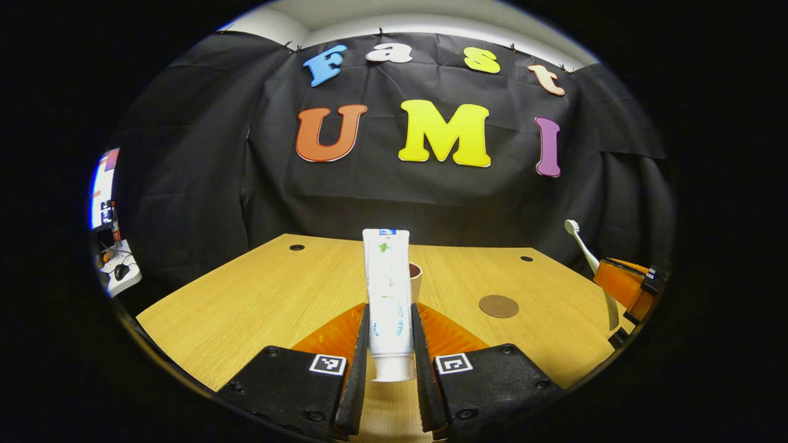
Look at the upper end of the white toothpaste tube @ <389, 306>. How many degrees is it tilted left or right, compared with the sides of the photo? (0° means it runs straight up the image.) left by 3 degrees
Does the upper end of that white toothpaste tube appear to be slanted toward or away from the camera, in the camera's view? away from the camera
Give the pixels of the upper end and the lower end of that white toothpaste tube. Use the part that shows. <386, 228> and <394, 381>
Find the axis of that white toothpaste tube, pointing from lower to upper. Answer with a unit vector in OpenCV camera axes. x=-0.05, y=-0.81, z=0.59
